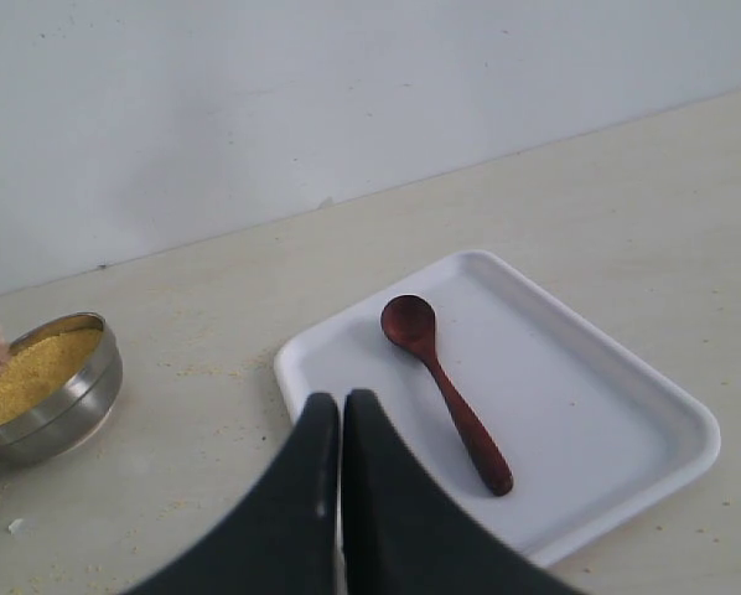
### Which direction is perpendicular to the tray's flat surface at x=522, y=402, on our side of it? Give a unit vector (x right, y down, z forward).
(-0.33, -0.78, -0.54)

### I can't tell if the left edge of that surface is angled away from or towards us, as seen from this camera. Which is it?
Away from us.

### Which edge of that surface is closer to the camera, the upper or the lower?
The lower edge.

